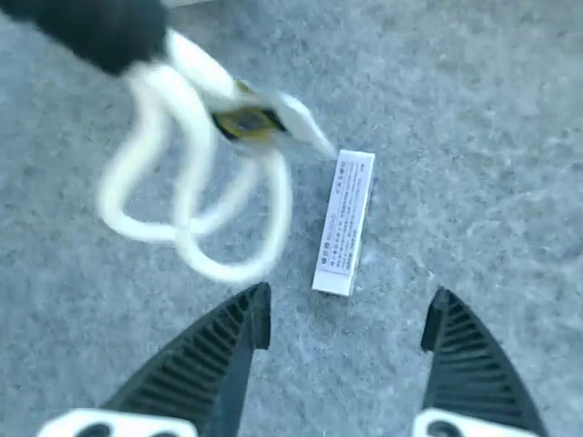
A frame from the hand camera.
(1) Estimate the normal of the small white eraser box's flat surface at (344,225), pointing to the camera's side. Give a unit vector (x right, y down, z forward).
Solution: x=-0.22, y=-0.20, z=-0.95
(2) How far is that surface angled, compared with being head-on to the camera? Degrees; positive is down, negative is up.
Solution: -11
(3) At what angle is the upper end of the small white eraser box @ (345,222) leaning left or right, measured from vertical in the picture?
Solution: 9 degrees right
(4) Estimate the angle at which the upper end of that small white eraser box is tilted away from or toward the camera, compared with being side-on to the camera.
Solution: 10 degrees away
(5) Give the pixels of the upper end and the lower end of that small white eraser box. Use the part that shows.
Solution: (356,151) and (334,294)
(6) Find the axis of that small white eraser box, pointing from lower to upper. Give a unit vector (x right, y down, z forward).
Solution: x=0.17, y=-0.97, z=0.16
